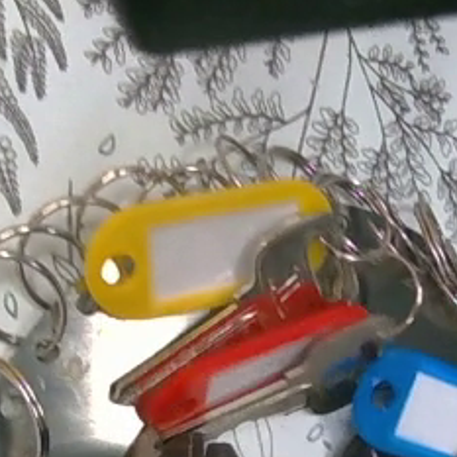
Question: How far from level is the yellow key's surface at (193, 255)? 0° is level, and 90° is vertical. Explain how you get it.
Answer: Normal (right, down, forward): [0.41, 0.26, -0.87]
Up: [0.44, -0.18, -0.88]
Result: 25°

